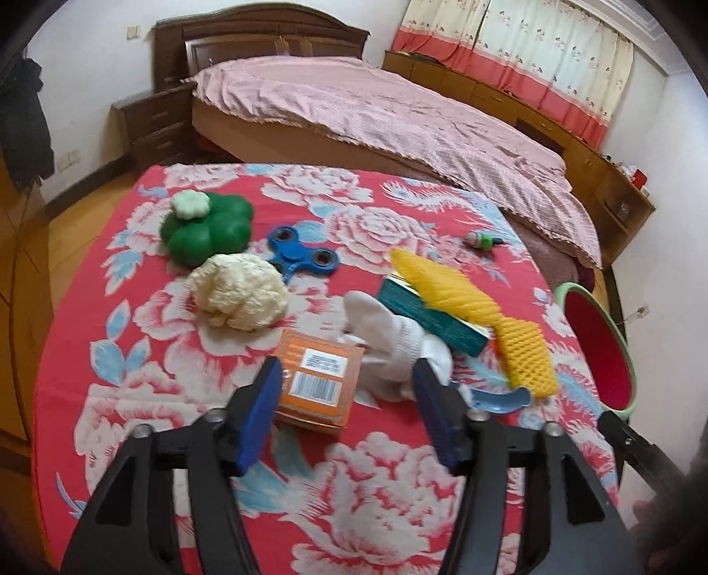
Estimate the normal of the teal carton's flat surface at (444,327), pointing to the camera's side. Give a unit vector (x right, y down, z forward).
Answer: [-0.31, 0.24, -0.92]
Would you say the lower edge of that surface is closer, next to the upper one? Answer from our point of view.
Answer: no
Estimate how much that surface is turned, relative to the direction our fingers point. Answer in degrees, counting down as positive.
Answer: 0
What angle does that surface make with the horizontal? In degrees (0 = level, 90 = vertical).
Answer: 60 degrees
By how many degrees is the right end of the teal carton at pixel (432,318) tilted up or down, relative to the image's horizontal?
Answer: down by 33 degrees
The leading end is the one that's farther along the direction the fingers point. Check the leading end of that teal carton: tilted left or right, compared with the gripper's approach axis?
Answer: left
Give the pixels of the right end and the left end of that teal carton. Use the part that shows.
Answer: (482,351) and (380,285)
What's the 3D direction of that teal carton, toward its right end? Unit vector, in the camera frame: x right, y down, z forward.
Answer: [0.84, 0.53, -0.13]
